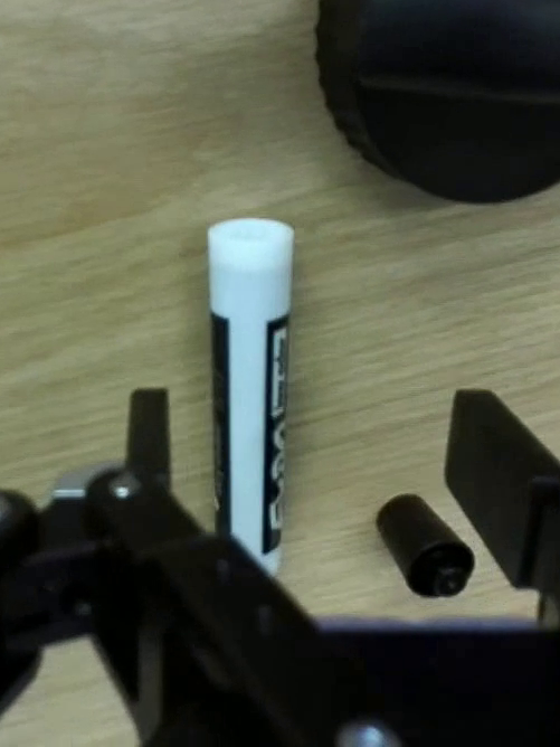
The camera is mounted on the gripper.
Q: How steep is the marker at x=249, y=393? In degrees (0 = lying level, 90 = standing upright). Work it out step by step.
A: Ends: lower x=246, y=573; upper x=252, y=218
Axis, upper to lower (right, down, forward): [-0.03, 0.90, 0.43]
Up: [0.32, 0.42, -0.85]
Result: 0°
